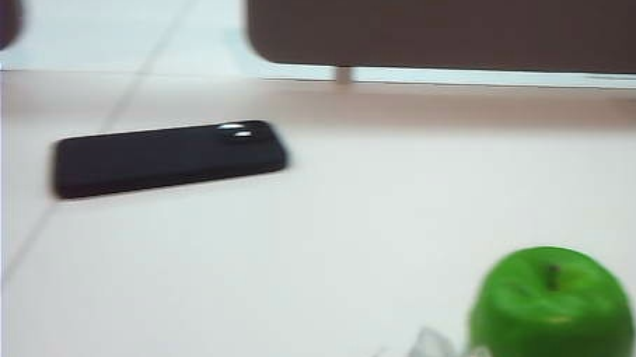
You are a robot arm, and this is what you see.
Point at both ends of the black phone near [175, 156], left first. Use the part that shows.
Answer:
[51, 173] and [284, 141]
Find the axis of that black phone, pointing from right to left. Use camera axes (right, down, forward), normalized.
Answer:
[-0.94, 0.16, -0.30]
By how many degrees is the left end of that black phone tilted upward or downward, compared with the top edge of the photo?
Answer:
down by 8 degrees
